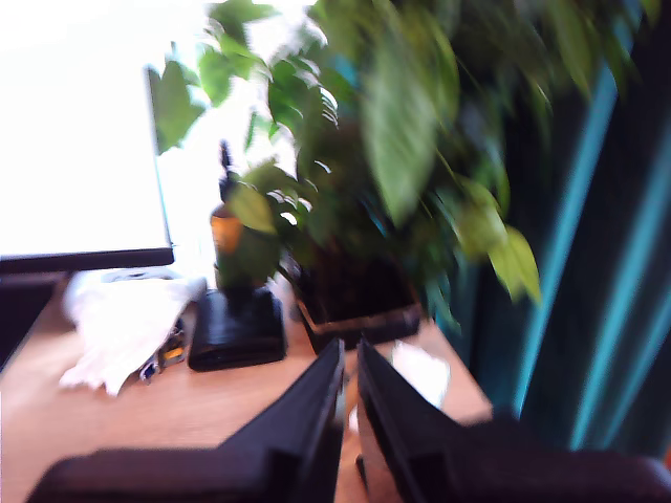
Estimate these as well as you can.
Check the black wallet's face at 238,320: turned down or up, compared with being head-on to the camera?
Up.

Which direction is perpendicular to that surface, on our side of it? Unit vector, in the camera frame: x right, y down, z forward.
(0.04, -0.87, -0.50)

